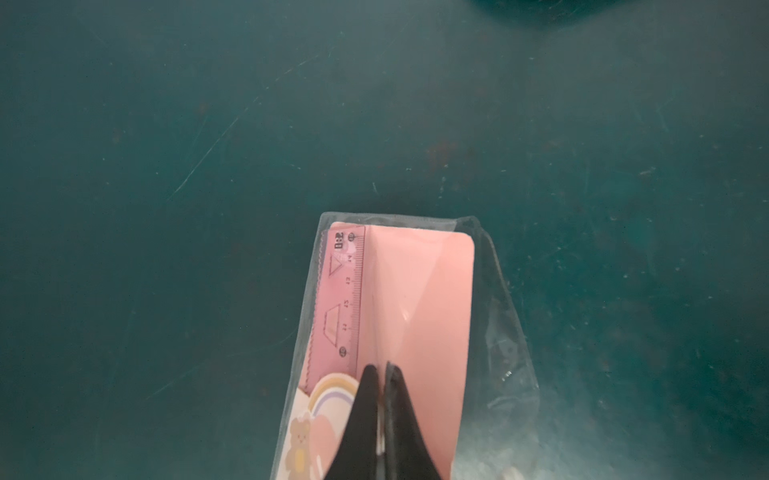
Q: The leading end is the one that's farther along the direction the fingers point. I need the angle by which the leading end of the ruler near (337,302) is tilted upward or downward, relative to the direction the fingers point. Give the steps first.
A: Ends: upper (346,223); lower (327,393)
Axis, lower to upper (right, down, forward): x=0.06, y=-0.95, z=0.30
Fingers: x=-0.01, y=-0.47, z=0.88
Result: 45 degrees up
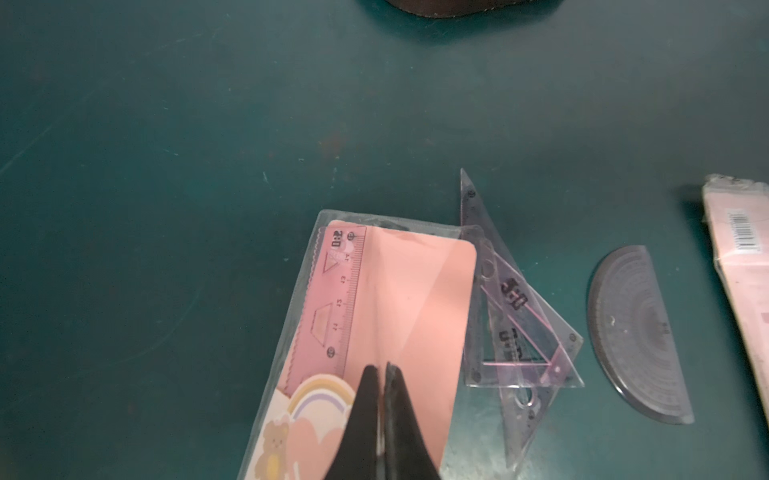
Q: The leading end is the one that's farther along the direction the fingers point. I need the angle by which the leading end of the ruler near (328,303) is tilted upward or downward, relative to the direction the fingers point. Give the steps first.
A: Ends: upper (343,220); lower (311,399)
Axis, lower to upper (right, down, forward): x=0.11, y=-0.91, z=0.39
Fingers: x=-0.01, y=-0.47, z=0.88
Result: 39 degrees up
